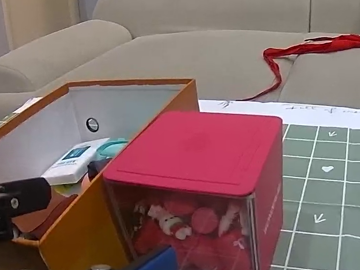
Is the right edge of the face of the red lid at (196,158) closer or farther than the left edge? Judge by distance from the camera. closer
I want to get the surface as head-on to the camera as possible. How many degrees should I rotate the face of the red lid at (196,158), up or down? turn it down by 59°
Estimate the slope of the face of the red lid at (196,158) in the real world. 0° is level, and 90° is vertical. 1°
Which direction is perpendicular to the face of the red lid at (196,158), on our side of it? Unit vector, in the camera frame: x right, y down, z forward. [-0.15, -0.88, -0.45]
